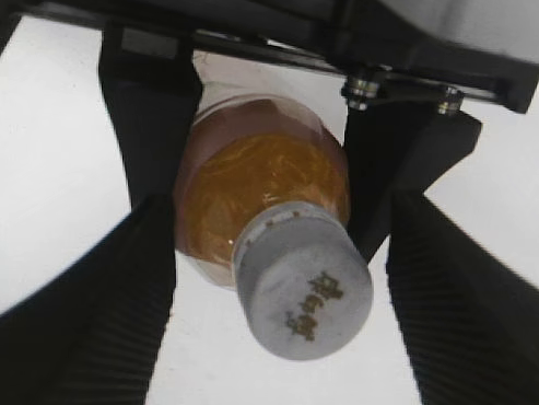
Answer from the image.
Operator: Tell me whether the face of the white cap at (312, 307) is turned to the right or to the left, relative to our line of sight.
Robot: Right.
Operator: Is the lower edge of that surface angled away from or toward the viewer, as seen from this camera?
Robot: Away.
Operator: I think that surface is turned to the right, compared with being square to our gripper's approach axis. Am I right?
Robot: Yes.
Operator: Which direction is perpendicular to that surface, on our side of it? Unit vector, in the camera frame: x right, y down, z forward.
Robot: x=0.20, y=0.35, z=-0.91
